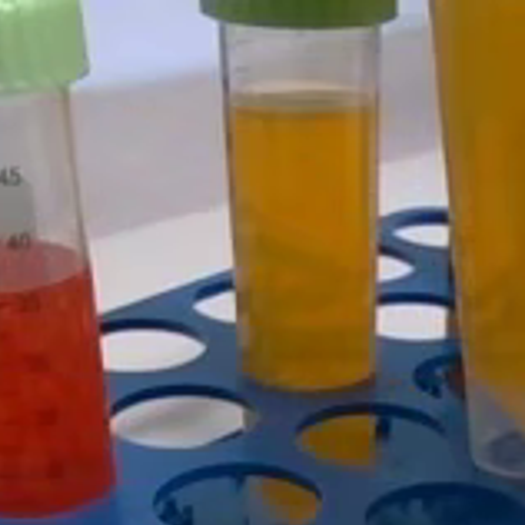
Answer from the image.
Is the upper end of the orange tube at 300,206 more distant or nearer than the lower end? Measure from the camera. nearer
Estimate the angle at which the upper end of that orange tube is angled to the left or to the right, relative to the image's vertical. to the left by 3°
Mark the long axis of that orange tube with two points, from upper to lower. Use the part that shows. 288,0 and 311,391
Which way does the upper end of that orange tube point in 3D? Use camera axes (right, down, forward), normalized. [-0.06, -0.96, -0.29]
